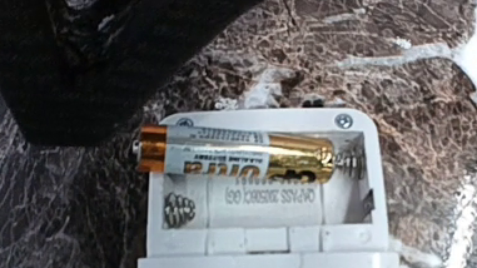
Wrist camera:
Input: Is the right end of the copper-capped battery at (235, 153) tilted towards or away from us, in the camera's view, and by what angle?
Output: 9 degrees away
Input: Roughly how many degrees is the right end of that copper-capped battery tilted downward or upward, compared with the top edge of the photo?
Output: 4 degrees down
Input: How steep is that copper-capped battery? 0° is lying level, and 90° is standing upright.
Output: 14 degrees
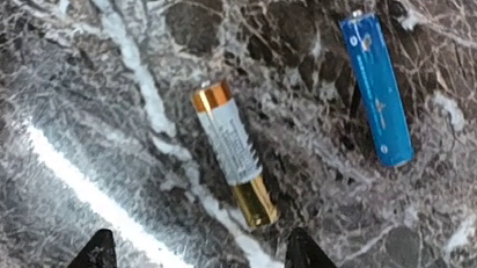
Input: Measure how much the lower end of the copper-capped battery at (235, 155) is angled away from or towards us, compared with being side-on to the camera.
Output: 20 degrees away
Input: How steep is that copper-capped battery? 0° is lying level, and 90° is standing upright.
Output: 0 degrees
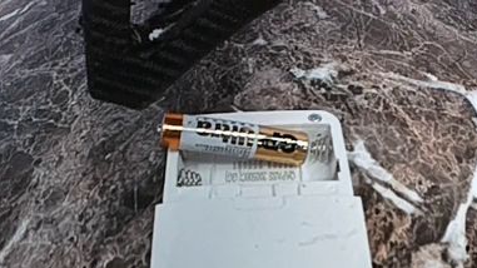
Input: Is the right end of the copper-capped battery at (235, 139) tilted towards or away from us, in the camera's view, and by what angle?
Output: 3 degrees away
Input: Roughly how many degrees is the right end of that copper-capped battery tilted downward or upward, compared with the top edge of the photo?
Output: 9 degrees down
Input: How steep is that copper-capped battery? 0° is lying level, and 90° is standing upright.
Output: 11 degrees
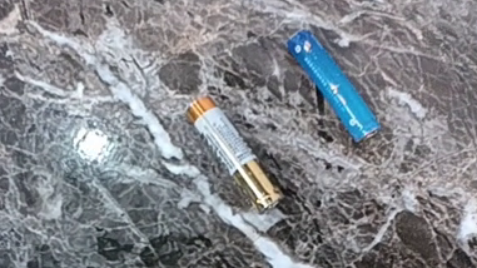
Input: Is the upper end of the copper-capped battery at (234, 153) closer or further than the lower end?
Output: further
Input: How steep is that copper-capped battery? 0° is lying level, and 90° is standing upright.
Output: 1 degree
